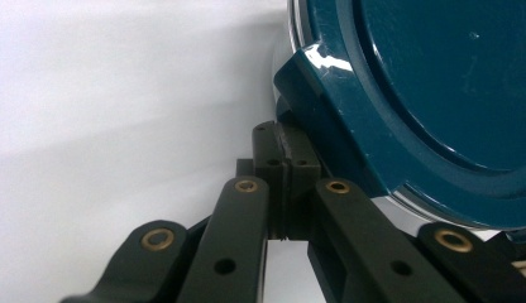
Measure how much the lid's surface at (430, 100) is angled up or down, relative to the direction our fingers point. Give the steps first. Normal (right, down, forward): (0.24, -0.12, -0.96)
Fingers: (-0.02, -0.30, 0.95)
Result: Up by 24 degrees.
